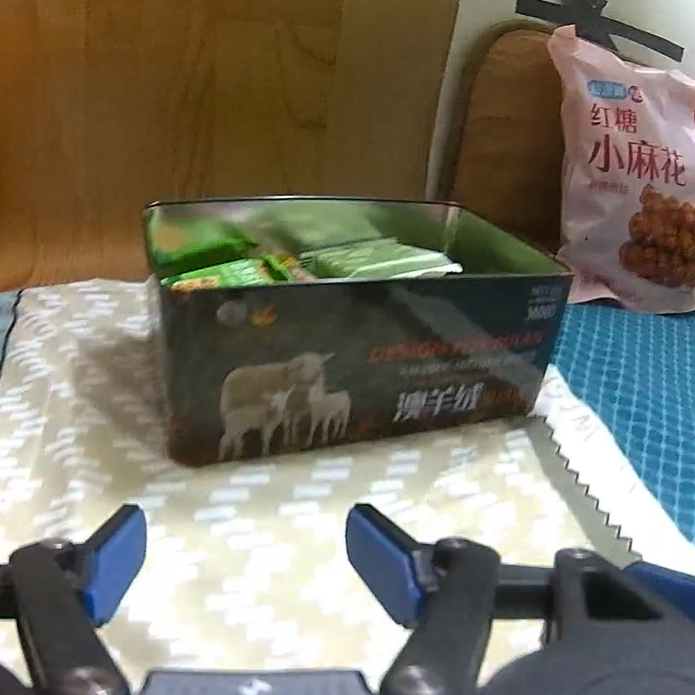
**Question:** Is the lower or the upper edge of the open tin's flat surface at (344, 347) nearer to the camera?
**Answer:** Upper

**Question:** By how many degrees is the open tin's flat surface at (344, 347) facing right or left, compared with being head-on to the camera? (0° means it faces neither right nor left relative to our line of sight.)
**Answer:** Right by 25°

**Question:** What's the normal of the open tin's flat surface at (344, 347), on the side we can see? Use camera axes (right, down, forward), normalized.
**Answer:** (0.38, 0.47, -0.79)

